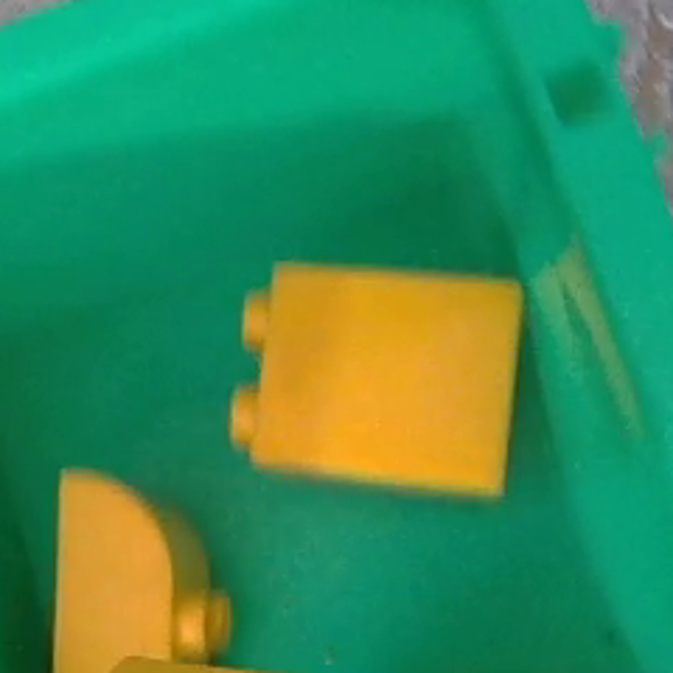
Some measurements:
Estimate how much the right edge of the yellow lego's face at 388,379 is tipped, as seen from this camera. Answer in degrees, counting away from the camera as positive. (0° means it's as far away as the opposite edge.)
-4
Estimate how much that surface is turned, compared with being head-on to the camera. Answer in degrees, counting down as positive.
-8
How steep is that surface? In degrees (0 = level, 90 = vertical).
1 degree
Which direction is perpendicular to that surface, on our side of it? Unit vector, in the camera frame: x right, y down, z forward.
x=-0.11, y=-0.19, z=-0.98
